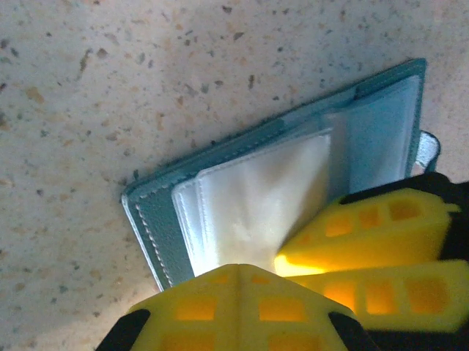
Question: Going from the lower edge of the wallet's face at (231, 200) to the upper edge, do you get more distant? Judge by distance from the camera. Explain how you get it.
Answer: Normal (right, down, forward): (0.49, 0.30, -0.82)
Result: no

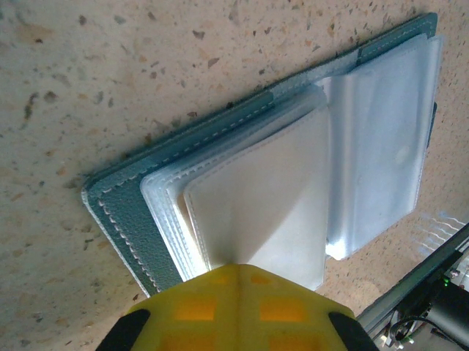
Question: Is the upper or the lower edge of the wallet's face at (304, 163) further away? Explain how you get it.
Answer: Normal (right, down, forward): (0.57, 0.34, -0.75)
Result: lower

